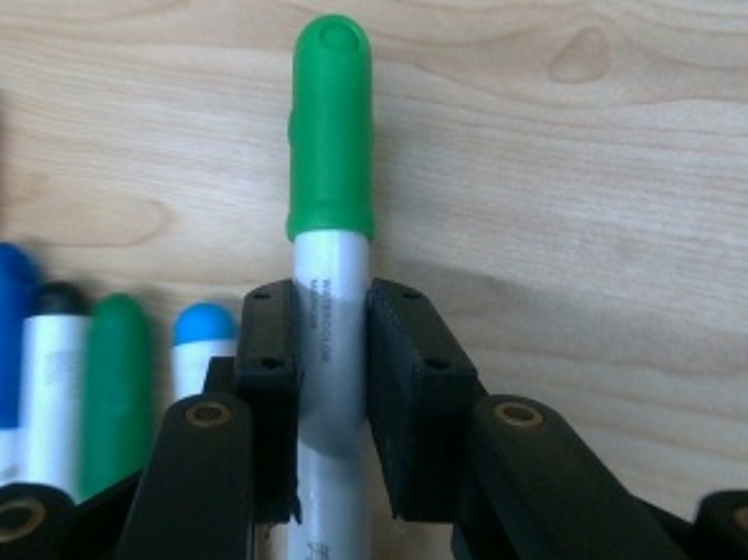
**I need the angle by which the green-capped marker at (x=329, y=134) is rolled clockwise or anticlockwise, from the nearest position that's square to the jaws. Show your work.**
Ends: upper (x=331, y=16); lower (x=327, y=241)
Axis, lower to upper (right, down, forward): x=0.01, y=-0.99, z=0.11
Fingers: x=-0.17, y=-0.27, z=0.95
Result: 1 degree clockwise

